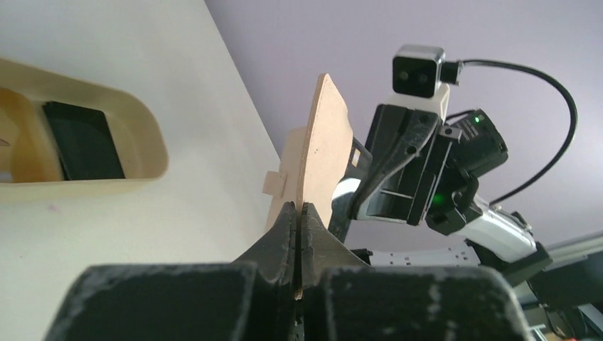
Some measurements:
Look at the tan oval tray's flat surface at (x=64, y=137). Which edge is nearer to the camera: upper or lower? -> Lower.
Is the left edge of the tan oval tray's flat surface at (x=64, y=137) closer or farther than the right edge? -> Closer.
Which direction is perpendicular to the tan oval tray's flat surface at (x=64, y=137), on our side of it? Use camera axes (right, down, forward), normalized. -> [0.90, -0.34, -0.29]
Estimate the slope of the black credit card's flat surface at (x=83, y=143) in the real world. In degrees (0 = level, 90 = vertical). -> 2°.
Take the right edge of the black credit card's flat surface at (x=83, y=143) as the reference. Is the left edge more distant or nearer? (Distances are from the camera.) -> Nearer.
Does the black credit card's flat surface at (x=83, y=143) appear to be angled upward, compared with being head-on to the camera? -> Yes.
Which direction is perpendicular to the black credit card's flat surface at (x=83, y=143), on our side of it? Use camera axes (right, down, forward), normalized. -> [0.89, -0.34, -0.29]
